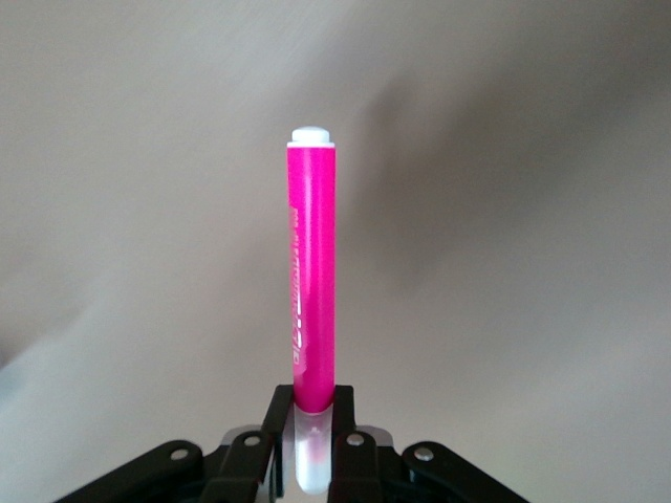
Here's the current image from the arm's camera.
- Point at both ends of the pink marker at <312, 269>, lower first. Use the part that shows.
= <313, 413> and <311, 127>
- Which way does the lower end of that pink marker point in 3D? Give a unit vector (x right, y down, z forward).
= x=-0.01, y=0.97, z=0.26
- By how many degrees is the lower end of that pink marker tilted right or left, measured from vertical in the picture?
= 0 degrees
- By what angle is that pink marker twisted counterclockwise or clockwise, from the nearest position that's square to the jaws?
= Clockwise by 2 degrees
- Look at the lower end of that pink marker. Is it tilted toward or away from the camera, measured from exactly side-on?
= Away from the camera
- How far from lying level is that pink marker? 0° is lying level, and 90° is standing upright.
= 14 degrees
